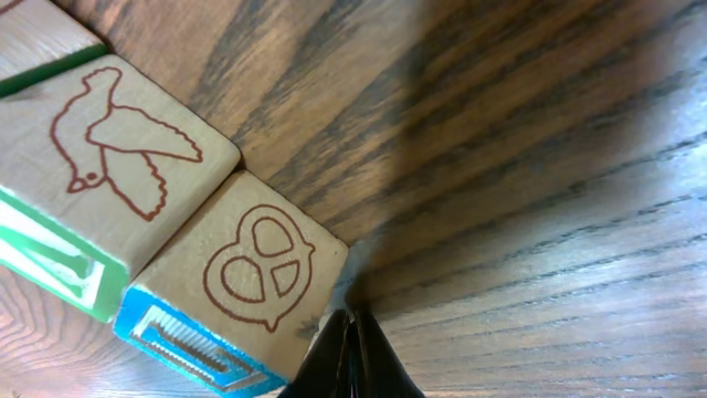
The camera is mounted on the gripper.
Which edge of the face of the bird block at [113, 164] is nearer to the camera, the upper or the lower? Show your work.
Normal (right, down, forward): (0.48, -0.37, -0.80)
Result: Lower.
